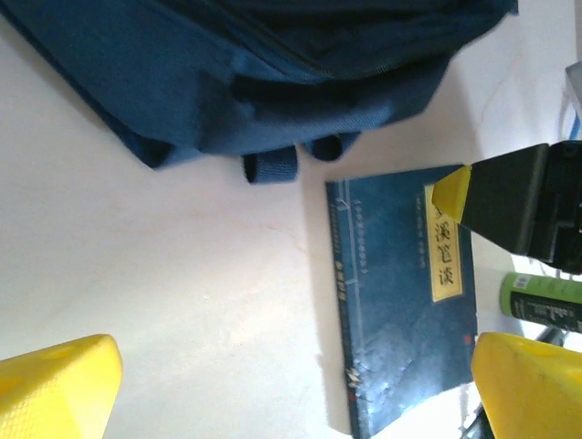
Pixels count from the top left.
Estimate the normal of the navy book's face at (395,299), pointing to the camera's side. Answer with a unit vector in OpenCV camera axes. (0.52, 0.05, -0.85)
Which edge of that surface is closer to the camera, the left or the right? left
